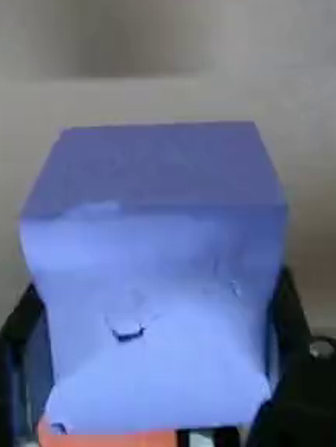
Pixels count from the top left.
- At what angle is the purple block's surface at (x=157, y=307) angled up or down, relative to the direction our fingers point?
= 7 deg down
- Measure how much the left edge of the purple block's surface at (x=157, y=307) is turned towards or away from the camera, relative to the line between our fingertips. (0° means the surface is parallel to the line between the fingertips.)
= 3 deg towards
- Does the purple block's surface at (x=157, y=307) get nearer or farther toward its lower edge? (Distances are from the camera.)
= Farther
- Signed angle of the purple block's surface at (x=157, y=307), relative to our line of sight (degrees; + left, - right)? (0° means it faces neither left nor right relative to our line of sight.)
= 1
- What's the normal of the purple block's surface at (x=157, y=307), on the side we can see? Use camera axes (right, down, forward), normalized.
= [0.00, 0.46, -0.89]
